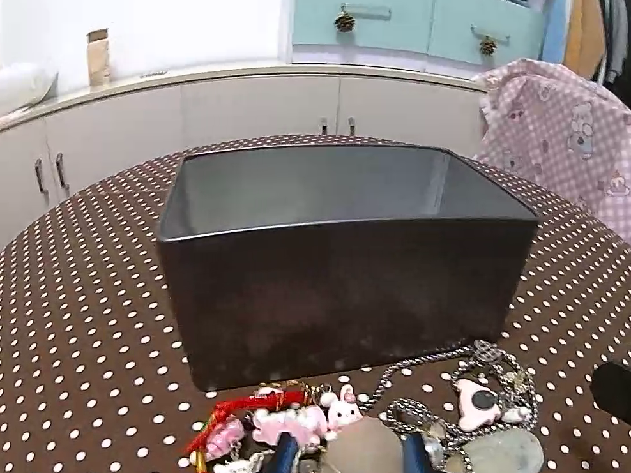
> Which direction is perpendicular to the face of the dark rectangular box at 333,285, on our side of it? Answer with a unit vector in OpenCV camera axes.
x=0.21, y=0.46, z=-0.86
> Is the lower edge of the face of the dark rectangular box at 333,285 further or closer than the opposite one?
further
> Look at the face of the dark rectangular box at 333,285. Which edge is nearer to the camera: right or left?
the left edge
